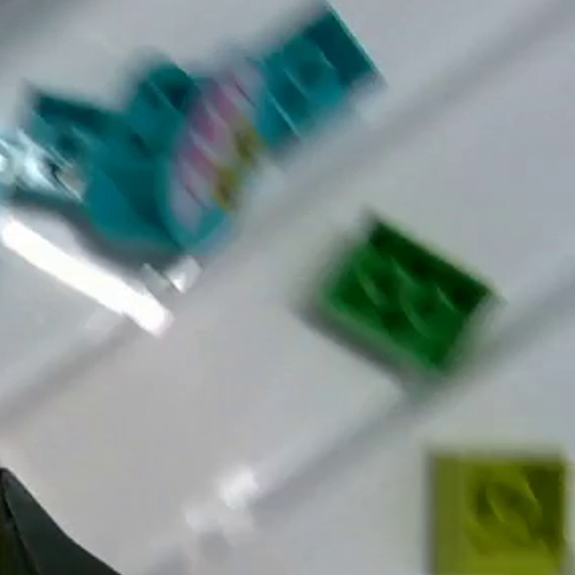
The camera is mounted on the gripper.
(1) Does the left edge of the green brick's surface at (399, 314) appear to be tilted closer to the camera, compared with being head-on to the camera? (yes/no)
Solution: Yes
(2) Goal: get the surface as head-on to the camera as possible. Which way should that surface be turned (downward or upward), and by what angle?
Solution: Turn it downward by 3 degrees
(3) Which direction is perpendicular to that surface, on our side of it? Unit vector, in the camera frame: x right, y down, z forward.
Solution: (0.21, -0.08, -0.97)
